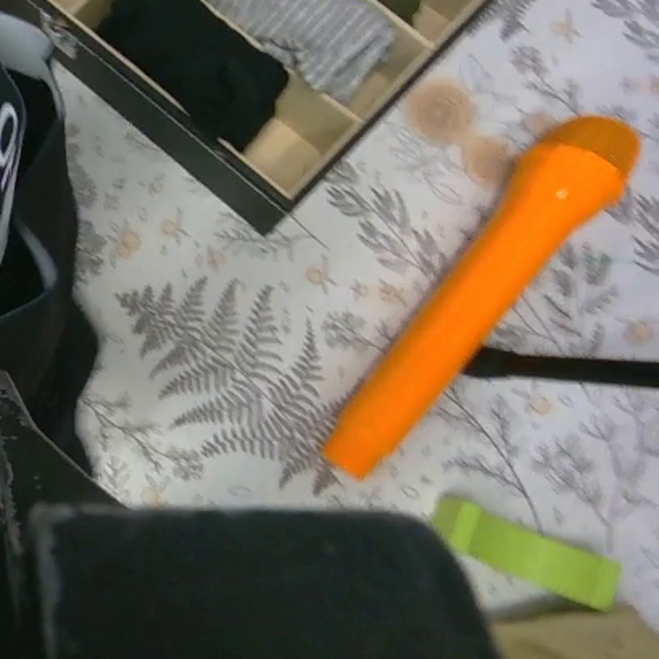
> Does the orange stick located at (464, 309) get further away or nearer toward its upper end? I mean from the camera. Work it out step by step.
Ends: upper (617, 120); lower (338, 467)
Axis, lower to upper (right, down, forward): (0.57, -0.78, 0.24)
Result: further away
